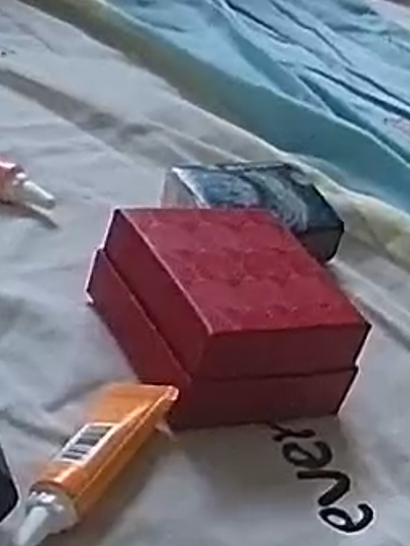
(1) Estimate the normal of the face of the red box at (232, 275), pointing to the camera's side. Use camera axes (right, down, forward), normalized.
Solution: x=0.31, y=-0.81, z=-0.49
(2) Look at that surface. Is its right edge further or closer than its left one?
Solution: further
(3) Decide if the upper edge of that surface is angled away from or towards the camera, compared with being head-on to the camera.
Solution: away
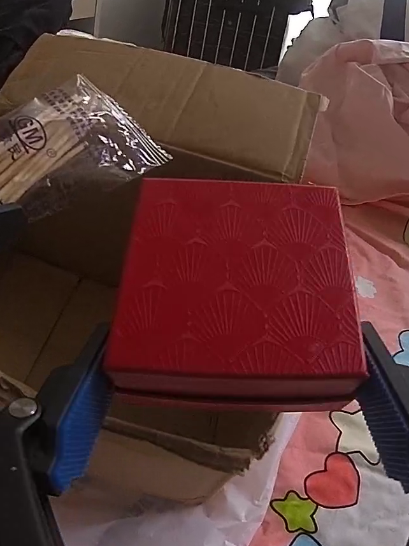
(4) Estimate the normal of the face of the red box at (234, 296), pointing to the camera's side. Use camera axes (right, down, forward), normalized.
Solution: x=-0.02, y=-0.50, z=-0.86
